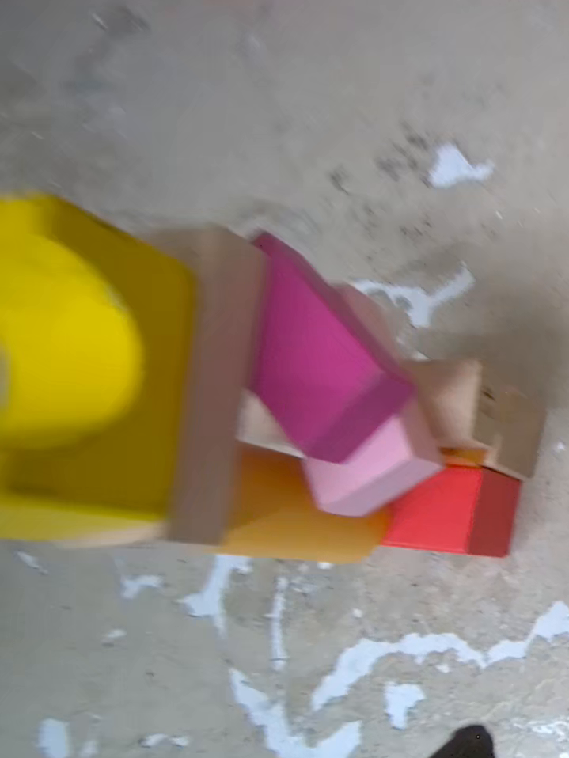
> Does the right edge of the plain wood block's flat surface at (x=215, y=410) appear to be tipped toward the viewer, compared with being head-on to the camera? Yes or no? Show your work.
Normal (right, down, forward): (0.73, -0.09, -0.68)
Result: no
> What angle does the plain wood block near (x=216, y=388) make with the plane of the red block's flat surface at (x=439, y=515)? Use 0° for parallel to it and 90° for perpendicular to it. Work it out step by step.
Ends: upper (x=237, y=231); lower (x=194, y=546)
Axis, lower to upper (right, down, forward): (0.12, -0.96, 0.27)
Other normal: (-0.68, -0.27, -0.69)
Result: 0 degrees
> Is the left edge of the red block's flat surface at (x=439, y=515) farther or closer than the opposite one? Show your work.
Normal (right, down, forward): (-0.68, -0.27, -0.69)
Result: farther
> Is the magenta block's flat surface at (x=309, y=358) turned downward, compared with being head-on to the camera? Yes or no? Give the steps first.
Normal (right, down, forward): (-0.69, -0.29, -0.66)
Result: no
